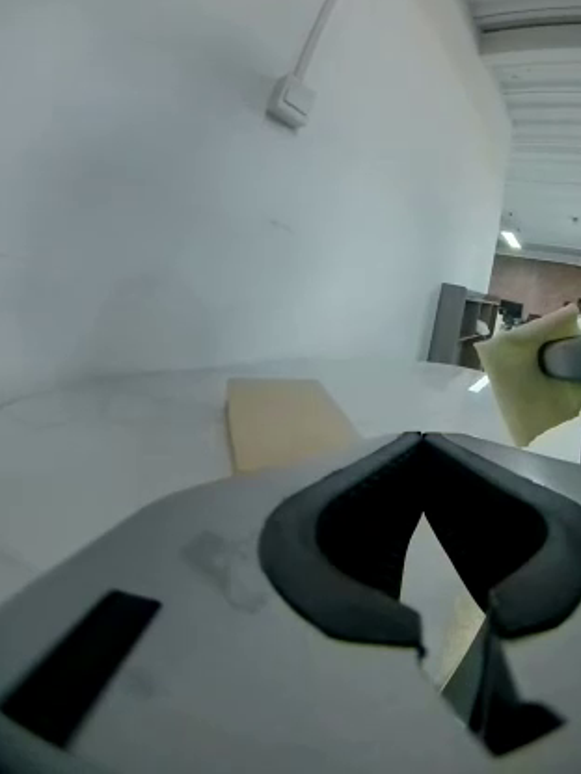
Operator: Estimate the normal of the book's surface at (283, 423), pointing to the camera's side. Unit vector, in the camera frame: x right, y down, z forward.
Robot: (0.12, -0.90, -0.43)
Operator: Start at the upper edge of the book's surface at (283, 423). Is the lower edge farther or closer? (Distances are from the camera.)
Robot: closer
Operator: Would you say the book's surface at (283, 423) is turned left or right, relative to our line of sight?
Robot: right
